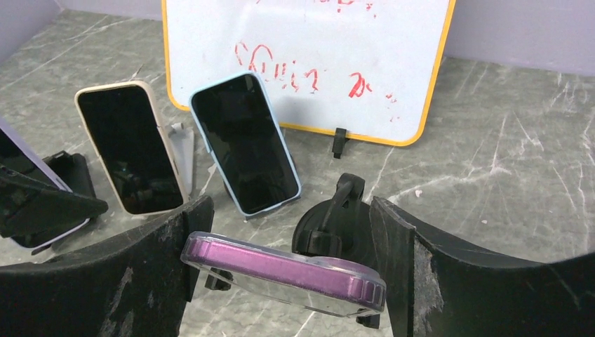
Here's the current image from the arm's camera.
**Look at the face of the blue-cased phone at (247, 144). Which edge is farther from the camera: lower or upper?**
the lower edge

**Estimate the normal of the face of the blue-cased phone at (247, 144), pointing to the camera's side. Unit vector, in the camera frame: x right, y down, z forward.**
(0.22, 0.36, -0.91)

